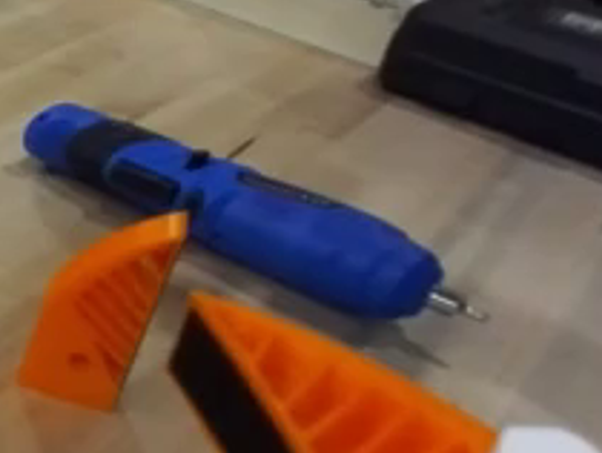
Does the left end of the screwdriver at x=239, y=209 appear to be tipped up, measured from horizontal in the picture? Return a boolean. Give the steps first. Ends: left x=32, y=117; right x=484, y=318
Result: true
